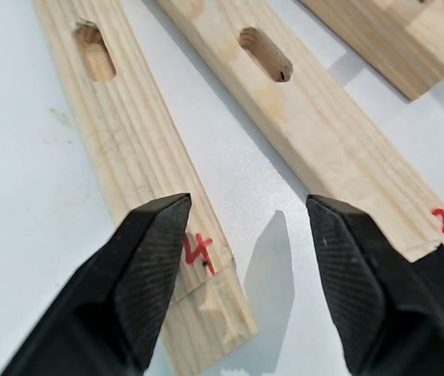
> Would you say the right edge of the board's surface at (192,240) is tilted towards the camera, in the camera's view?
yep
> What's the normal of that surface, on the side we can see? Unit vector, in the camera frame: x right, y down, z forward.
[-0.07, -0.25, -0.97]
